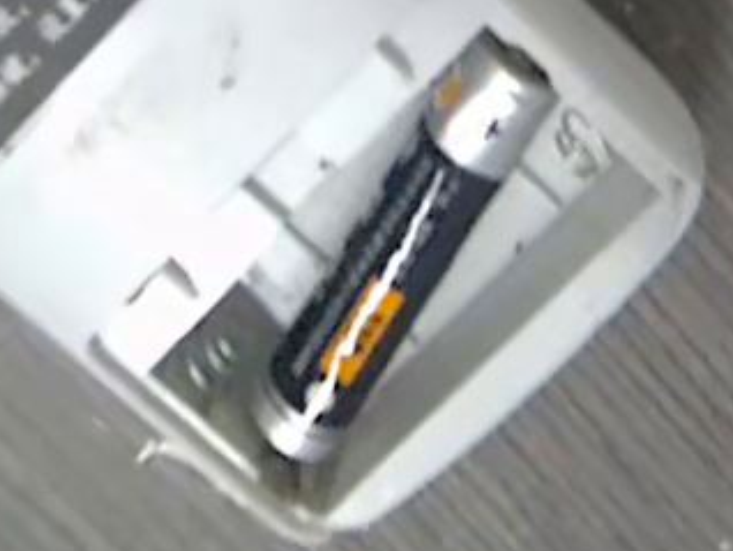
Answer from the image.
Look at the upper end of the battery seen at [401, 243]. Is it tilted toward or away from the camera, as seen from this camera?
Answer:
toward
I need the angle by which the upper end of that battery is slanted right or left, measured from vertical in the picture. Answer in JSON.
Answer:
{"direction": "right", "degrees": 31}
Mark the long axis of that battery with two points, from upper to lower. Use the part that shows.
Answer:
[519, 50] and [275, 450]
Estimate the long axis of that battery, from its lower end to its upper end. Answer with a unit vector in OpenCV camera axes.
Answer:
[0.50, -0.74, -0.45]
